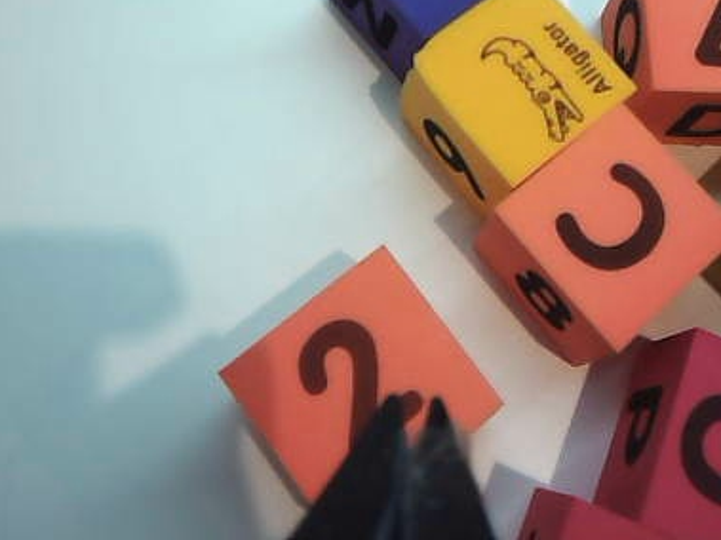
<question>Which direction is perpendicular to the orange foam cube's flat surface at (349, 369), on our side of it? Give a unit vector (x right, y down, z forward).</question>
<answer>(-0.01, -0.18, -0.98)</answer>
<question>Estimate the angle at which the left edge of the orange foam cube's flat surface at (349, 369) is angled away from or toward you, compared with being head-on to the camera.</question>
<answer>1 degree away from me</answer>
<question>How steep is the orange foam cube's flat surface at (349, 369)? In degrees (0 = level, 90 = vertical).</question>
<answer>0 degrees</answer>
